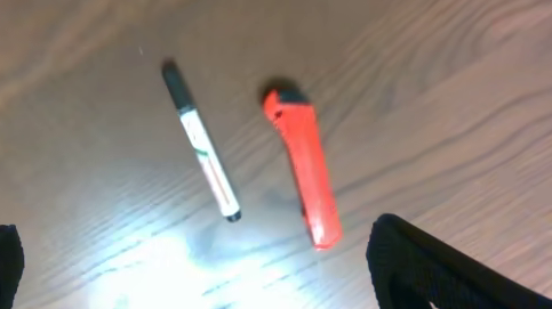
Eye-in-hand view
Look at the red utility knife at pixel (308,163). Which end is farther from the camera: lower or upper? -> lower
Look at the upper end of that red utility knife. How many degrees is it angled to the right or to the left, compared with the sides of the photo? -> left by 16°
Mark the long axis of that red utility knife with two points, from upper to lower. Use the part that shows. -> (284,86) and (332,248)
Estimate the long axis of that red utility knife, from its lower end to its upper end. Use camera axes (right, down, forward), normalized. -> x=-0.27, y=-0.91, z=-0.31
